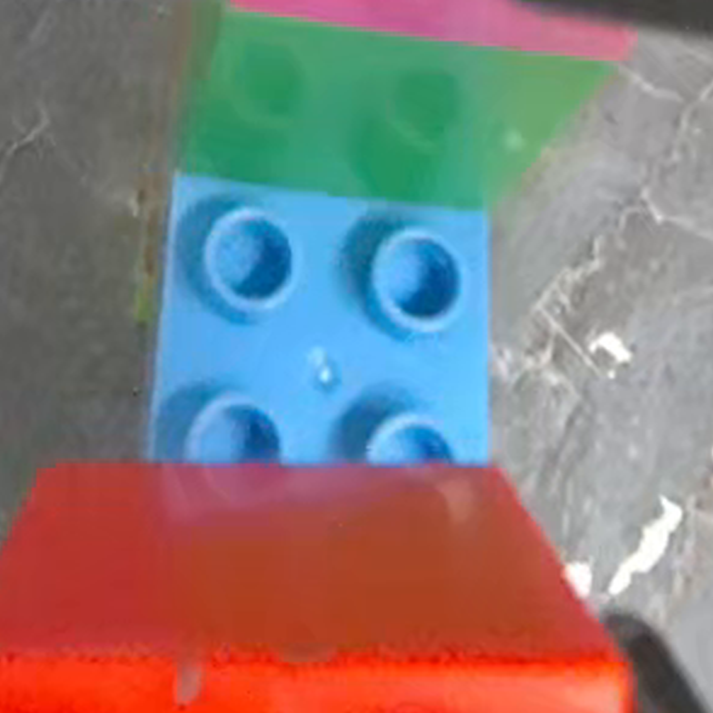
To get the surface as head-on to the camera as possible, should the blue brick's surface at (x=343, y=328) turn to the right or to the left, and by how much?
Turn it to the right by 1°
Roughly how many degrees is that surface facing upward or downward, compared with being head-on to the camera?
Upward by 10°
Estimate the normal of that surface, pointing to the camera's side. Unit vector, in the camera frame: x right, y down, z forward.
[-0.01, -0.16, -0.99]
